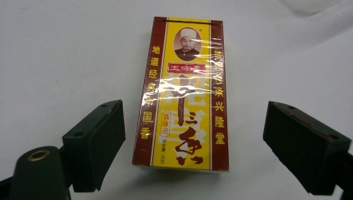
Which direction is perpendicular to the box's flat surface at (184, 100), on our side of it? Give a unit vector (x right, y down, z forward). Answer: [0.02, -0.39, -0.92]
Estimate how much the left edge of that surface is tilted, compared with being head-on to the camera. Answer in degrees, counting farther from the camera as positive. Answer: -4
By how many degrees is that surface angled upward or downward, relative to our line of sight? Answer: up by 23°
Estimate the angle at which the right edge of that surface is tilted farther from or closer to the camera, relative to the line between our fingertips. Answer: farther by 1°
